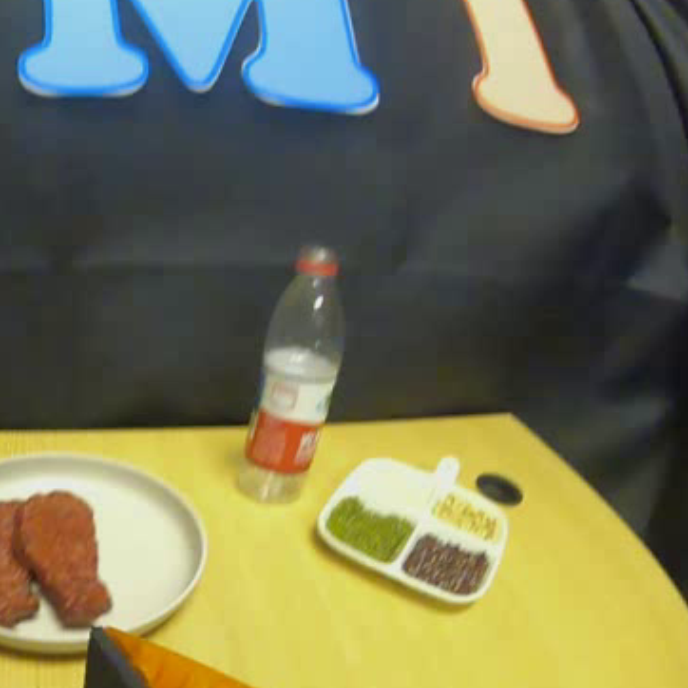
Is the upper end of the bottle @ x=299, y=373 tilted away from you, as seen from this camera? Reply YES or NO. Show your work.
Ends: upper x=316, y=244; lower x=269, y=501
Axis, lower to upper (right, down, forward): [0.17, -0.97, -0.15]
Result: NO

